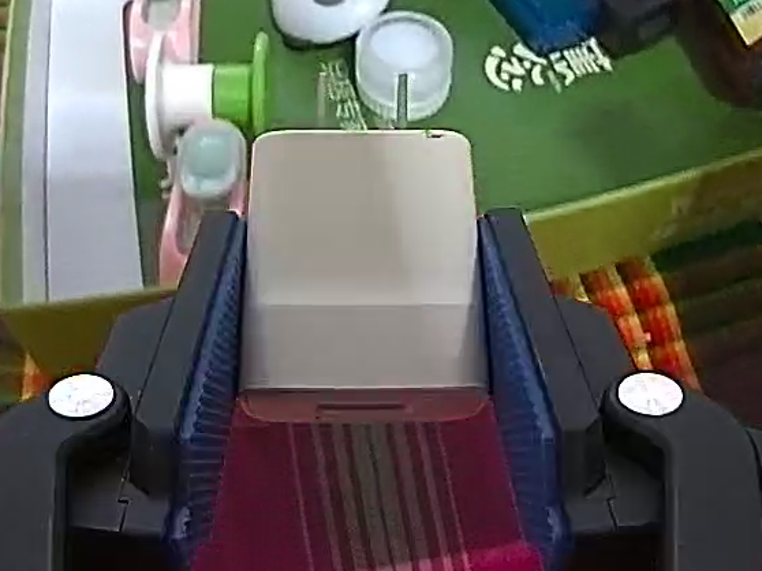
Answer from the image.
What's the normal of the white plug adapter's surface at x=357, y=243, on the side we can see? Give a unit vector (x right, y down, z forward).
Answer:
x=0.03, y=-0.35, z=-0.94
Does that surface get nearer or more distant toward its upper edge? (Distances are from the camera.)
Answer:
more distant
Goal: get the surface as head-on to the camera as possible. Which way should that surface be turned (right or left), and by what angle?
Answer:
0°
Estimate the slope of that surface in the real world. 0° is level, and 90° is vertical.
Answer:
9°
